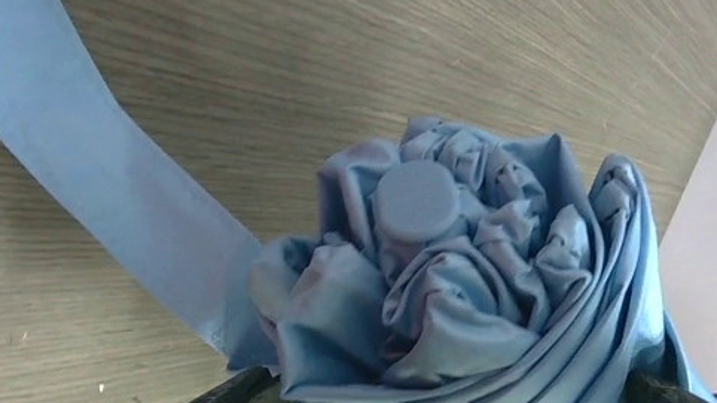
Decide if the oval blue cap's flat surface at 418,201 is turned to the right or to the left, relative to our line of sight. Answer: Left
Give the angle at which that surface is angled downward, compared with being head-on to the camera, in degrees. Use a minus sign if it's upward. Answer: -28
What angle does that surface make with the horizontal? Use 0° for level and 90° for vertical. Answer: 74°
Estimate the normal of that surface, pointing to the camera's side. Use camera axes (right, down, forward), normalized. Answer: x=-0.23, y=-0.46, z=-0.86
